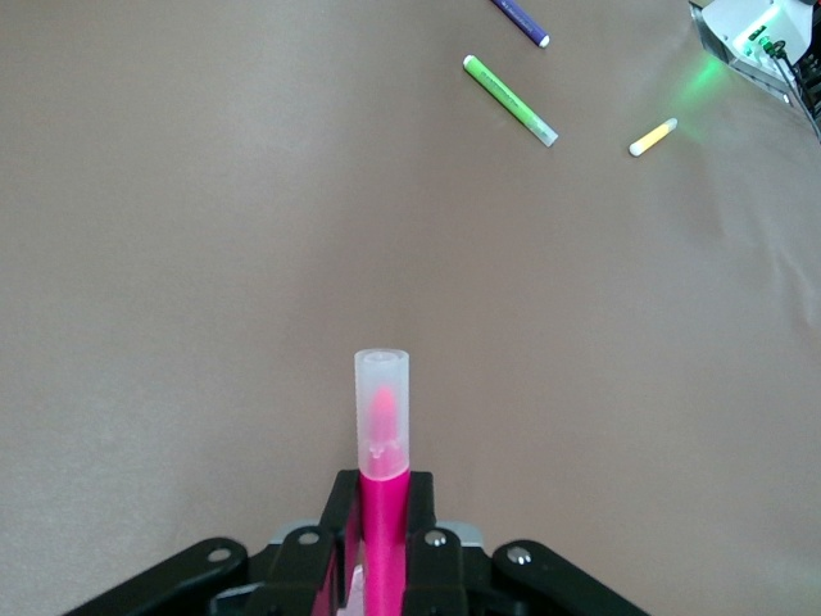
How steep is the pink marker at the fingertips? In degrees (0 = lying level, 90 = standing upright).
32 deg
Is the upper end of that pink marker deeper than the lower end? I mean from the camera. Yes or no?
no
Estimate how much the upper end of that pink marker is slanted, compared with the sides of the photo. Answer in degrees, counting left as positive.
1
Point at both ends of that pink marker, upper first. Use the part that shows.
[383, 349] and [385, 615]
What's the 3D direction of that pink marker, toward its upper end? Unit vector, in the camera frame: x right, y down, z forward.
[0.00, -1.00, -0.08]
